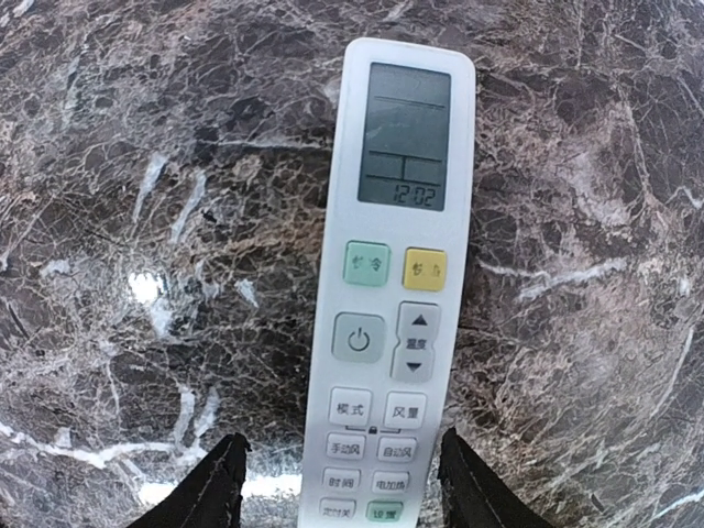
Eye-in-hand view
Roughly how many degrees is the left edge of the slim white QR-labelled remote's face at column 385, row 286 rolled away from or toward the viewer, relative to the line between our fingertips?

0°

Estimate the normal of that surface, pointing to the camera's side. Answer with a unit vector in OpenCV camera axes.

(0.03, 0.02, -1.00)

